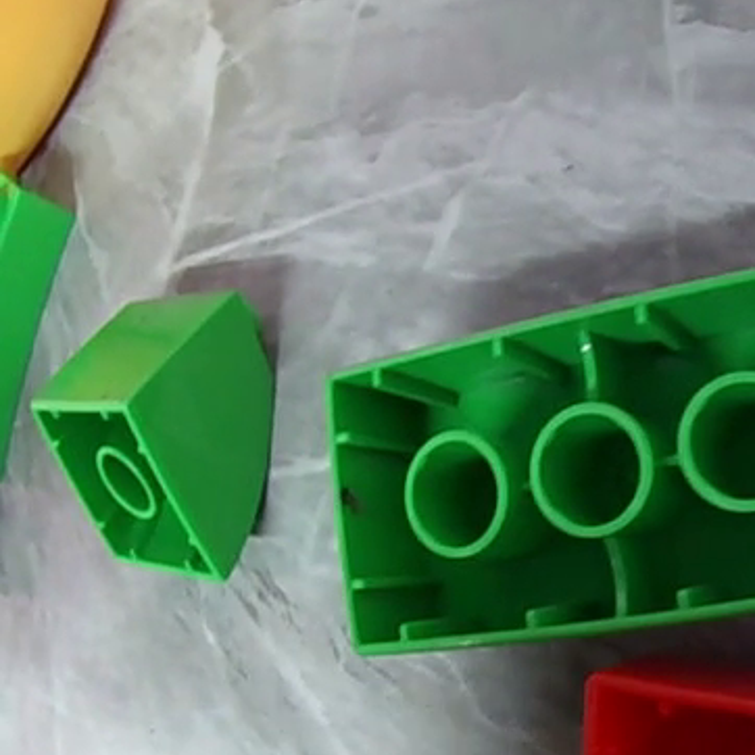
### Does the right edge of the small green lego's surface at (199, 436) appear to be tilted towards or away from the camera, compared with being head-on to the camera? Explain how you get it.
Normal (right, down, forward): (0.82, -0.02, -0.58)
Result: Away

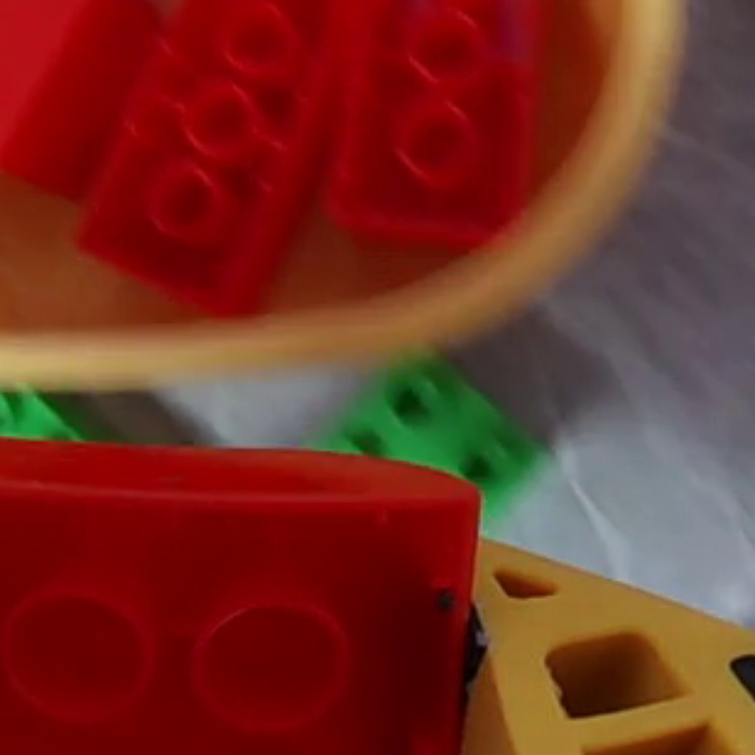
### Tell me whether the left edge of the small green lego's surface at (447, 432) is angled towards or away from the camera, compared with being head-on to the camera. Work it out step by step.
Normal (right, down, forward): (-0.21, 0.03, -0.98)
Result: Away

